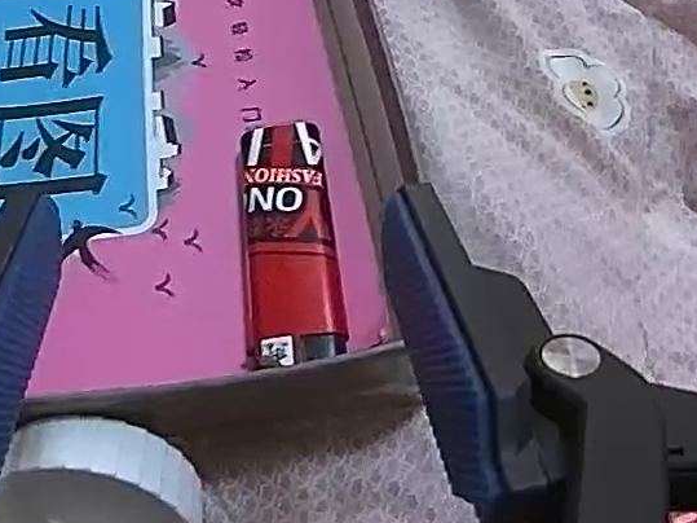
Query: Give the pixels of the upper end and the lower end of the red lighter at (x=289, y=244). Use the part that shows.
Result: (x=276, y=123) and (x=302, y=364)
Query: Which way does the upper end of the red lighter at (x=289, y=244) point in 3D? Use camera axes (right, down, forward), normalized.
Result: [-0.14, -0.87, 0.47]
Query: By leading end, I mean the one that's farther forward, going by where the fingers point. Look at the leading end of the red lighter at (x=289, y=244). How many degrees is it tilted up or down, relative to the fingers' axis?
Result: 28° up
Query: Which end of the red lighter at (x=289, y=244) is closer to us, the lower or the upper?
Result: lower
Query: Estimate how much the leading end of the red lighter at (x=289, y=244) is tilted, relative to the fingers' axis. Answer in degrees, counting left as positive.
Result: 3
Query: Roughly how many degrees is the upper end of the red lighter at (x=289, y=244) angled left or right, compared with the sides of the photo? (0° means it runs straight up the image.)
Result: 6° left
